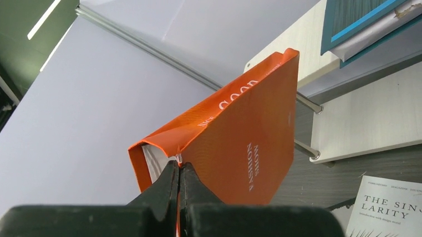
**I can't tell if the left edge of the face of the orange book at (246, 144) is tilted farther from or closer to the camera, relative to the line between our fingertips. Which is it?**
closer

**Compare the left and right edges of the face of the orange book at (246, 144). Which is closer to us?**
left

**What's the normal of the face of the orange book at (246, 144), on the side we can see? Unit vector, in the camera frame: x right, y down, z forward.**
(0.78, 0.06, -0.62)

